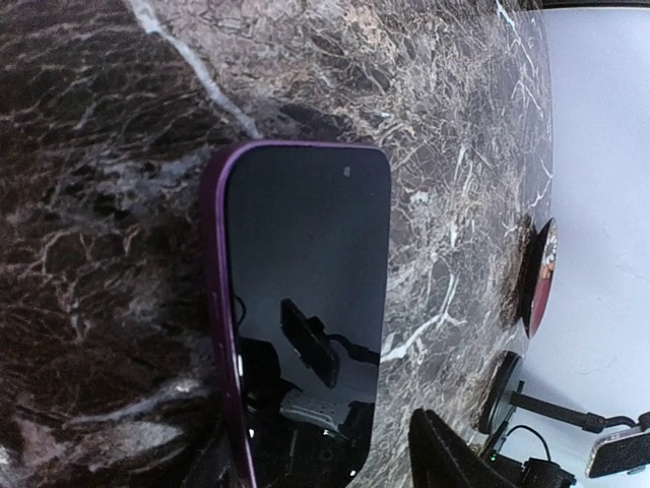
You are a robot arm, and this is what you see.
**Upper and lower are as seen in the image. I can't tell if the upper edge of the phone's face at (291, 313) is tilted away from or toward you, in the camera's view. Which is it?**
toward

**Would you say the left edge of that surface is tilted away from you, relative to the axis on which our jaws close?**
no

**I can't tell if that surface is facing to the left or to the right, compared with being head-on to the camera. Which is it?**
right

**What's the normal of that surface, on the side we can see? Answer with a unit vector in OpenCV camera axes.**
[0.75, 0.15, -0.64]

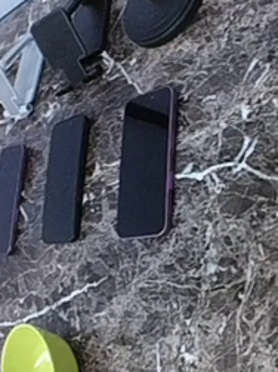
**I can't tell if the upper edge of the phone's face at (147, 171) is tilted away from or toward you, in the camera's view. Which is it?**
away

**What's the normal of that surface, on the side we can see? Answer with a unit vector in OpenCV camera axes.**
[-0.73, -0.18, -0.67]

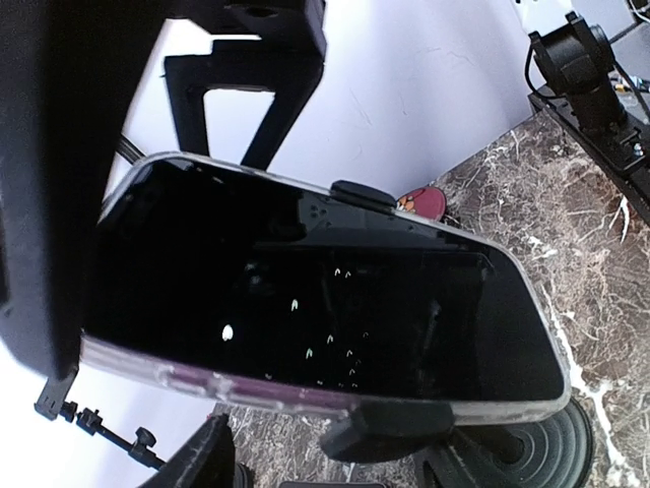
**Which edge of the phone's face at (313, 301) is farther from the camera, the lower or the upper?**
upper

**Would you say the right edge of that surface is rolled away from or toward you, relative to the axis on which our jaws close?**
away

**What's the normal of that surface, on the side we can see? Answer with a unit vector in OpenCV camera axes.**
[0.28, -0.67, -0.69]

